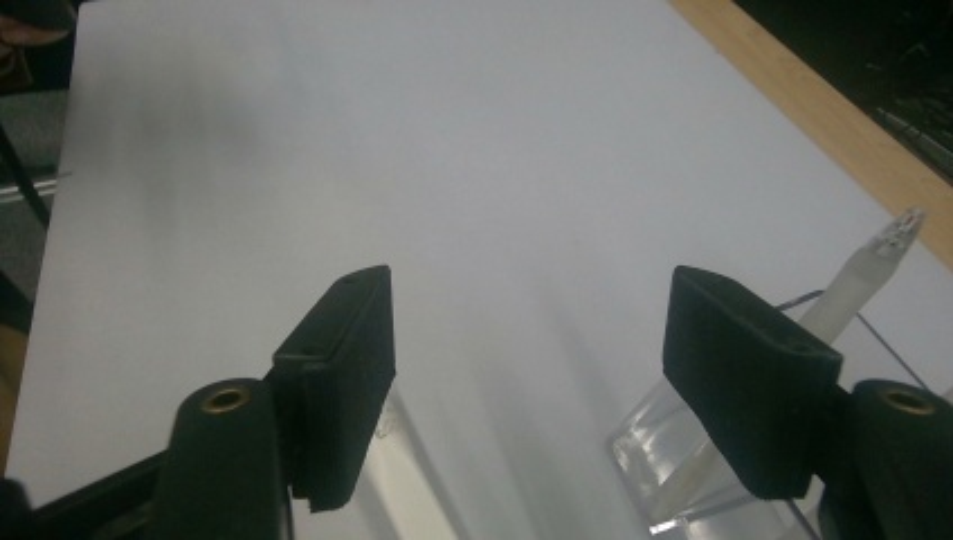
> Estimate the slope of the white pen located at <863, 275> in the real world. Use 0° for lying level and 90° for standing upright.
56 degrees
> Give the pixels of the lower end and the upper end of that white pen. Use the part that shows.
<811, 333> and <922, 210>
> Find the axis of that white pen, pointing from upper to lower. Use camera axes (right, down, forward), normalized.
(-0.39, 0.82, 0.42)
